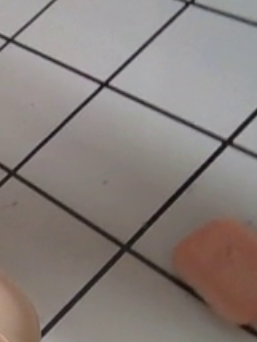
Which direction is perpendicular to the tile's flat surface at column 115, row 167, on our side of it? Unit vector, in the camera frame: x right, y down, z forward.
(-0.07, -0.59, -0.80)
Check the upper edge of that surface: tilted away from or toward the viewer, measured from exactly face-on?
away
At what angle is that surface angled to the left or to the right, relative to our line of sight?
6 degrees left
